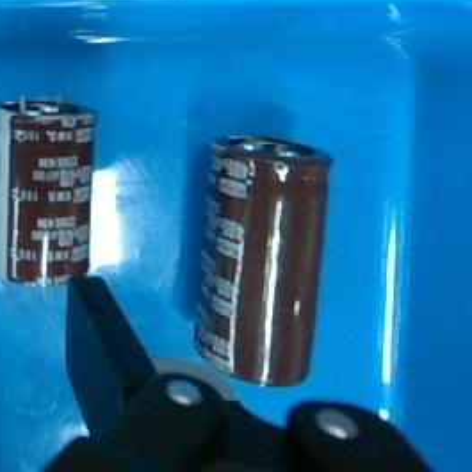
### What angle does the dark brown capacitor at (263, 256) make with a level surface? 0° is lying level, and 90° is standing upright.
2 deg

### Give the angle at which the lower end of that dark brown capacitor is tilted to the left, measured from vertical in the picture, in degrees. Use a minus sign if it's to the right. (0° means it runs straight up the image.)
7

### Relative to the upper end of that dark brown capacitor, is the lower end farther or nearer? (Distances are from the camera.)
farther

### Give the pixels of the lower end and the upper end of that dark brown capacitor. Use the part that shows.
(248, 380) and (277, 139)

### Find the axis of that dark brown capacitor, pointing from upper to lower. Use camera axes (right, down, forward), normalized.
(-0.15, 0.94, 0.31)

